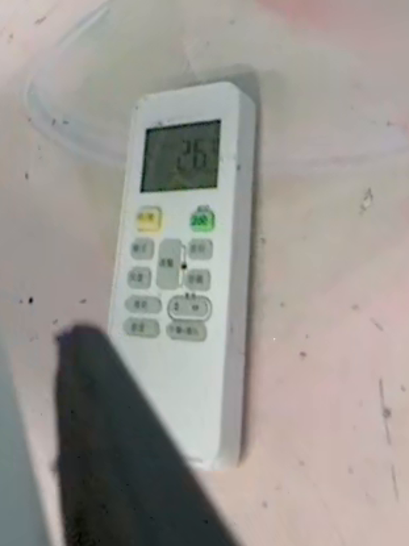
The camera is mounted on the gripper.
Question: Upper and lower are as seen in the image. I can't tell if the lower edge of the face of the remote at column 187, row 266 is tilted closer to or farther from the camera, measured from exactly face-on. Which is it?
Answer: Closer to the camera

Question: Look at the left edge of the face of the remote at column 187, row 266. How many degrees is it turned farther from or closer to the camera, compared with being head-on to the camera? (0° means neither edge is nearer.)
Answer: Farther from the camera by 37 degrees

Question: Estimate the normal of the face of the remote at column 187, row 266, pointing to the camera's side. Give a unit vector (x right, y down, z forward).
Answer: [-0.57, -0.30, -0.77]

